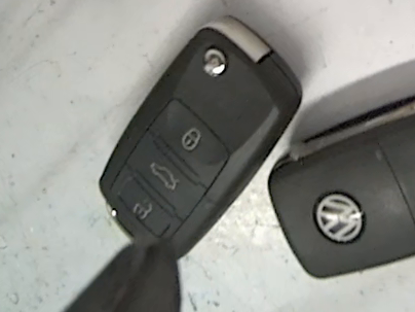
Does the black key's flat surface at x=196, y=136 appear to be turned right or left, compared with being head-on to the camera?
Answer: left
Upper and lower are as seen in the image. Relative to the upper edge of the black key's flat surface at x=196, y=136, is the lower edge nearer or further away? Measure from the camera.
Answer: further away
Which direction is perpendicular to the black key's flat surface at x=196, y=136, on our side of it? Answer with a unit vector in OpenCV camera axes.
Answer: (-0.46, 0.43, -0.77)
